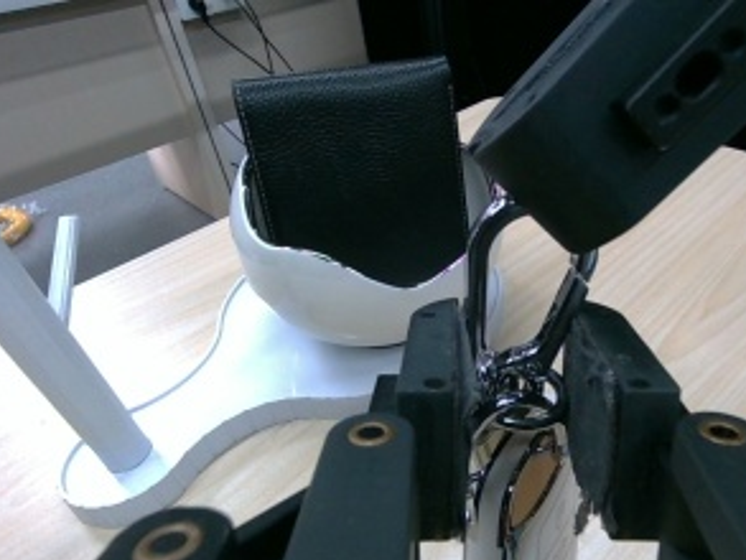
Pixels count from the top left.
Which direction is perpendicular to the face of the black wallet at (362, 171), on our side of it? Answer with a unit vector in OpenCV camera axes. (0.11, 0.29, -0.95)
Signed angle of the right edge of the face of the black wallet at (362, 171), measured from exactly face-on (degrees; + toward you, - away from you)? -5
